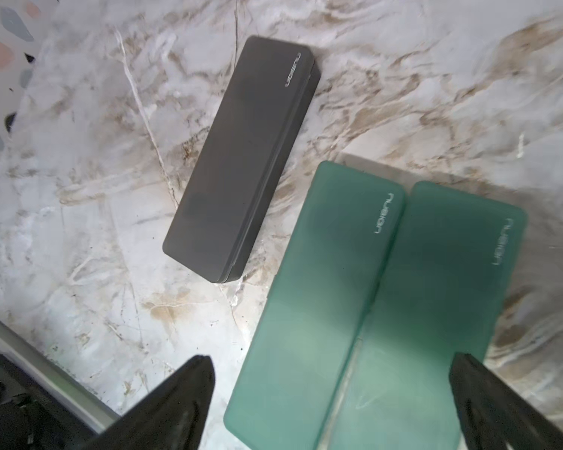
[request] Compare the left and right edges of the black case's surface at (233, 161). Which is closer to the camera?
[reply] Right
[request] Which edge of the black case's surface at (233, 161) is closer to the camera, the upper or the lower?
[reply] Lower
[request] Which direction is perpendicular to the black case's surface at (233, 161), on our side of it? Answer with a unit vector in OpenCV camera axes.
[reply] (-0.47, -0.16, -0.87)
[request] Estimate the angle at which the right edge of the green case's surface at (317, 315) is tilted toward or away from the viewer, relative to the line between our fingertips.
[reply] Toward by 16°
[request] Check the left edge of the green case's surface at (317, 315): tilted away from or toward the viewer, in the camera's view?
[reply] Away
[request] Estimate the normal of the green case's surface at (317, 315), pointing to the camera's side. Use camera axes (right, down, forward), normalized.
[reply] (-0.46, -0.15, -0.87)
